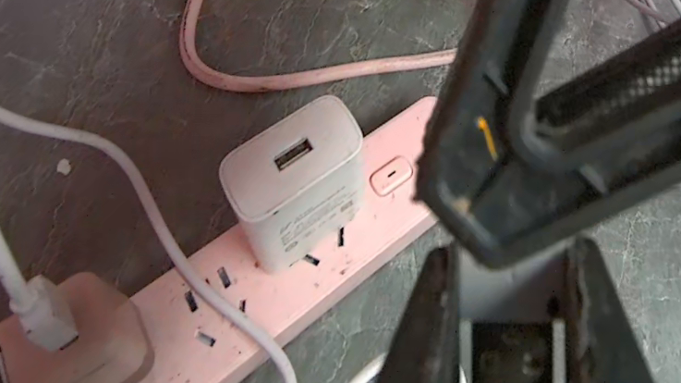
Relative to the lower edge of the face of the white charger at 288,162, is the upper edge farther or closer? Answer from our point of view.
Farther
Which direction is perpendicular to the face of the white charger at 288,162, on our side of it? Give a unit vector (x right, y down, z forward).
(-0.03, -0.31, -0.95)
